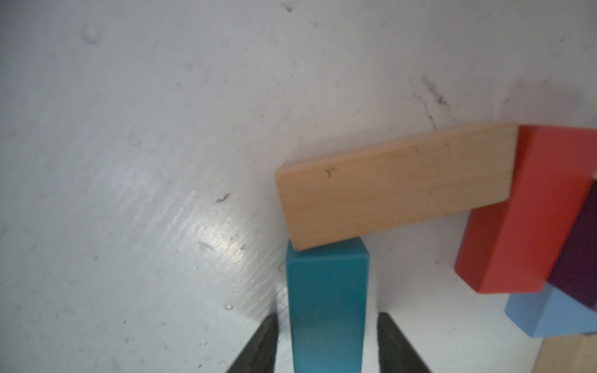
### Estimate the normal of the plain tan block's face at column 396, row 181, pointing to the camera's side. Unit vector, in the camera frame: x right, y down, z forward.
(0.04, 0.23, -0.97)

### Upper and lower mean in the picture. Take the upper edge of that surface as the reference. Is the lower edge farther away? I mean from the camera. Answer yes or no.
Yes.

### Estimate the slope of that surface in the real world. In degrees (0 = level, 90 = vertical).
5 degrees.

